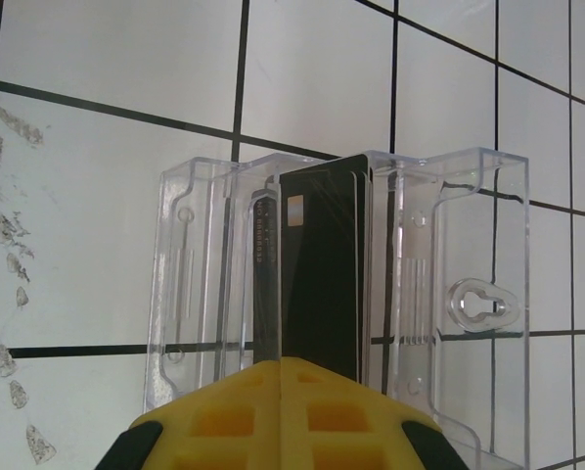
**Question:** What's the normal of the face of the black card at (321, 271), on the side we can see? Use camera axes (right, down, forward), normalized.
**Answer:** (-0.63, -0.15, -0.76)

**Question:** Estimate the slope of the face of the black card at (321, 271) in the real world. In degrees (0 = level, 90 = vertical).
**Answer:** 69°

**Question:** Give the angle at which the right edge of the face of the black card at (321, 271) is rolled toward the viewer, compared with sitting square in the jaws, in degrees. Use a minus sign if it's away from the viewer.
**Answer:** 41

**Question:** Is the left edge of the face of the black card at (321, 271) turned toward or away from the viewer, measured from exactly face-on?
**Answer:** away from the viewer

